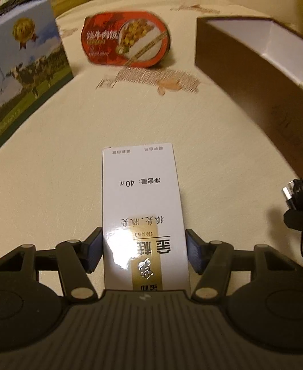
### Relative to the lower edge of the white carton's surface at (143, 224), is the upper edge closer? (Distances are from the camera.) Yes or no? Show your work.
Normal (right, down, forward): x=-0.02, y=-0.37, z=-0.93
Result: no

